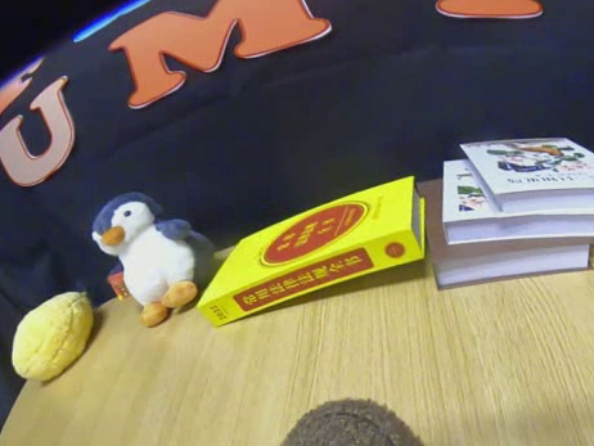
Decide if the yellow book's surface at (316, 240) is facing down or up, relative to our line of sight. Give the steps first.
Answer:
Normal (right, down, forward): (-0.50, -0.81, -0.30)
Result: Up.
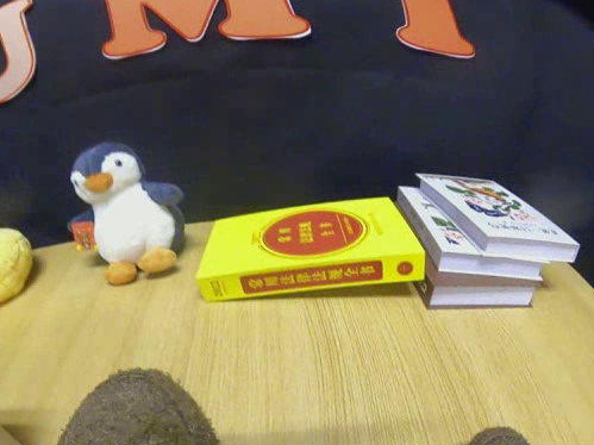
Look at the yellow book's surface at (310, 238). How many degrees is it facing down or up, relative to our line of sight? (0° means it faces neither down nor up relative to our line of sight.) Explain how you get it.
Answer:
Normal (right, down, forward): (-0.17, -0.88, -0.44)
Result: Up by 61 degrees.
